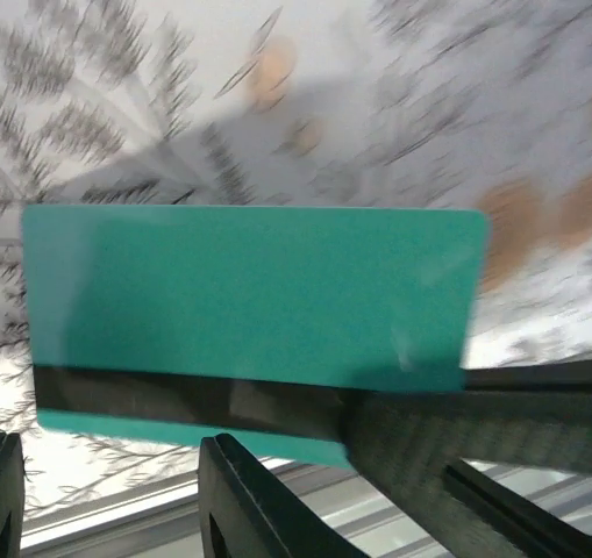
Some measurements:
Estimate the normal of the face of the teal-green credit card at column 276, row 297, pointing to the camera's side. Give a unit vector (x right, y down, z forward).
x=0.10, y=0.26, z=-0.96

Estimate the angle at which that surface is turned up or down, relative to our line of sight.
Down by 17 degrees.

